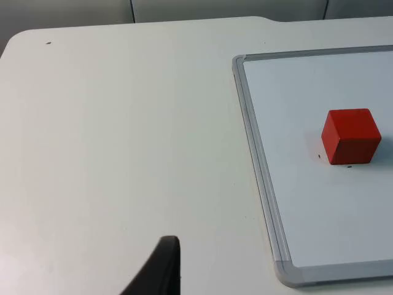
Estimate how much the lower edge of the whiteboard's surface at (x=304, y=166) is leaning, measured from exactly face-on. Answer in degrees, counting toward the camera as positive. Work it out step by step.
Normal (right, down, forward): [-0.04, -0.67, -0.74]
Result: 40
